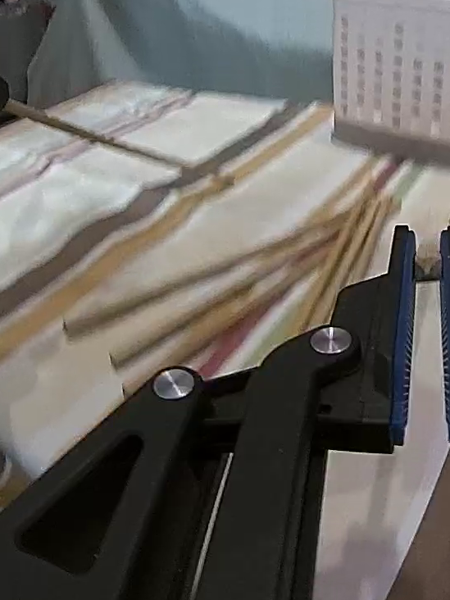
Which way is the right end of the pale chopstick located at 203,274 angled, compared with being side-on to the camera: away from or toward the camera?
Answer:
Away.
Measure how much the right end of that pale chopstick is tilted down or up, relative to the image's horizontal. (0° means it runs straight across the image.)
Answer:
22 degrees up.
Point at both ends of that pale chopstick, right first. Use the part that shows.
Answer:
344,215 and 63,329
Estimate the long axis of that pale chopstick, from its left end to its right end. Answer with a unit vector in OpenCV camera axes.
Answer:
[0.88, -0.40, 0.25]
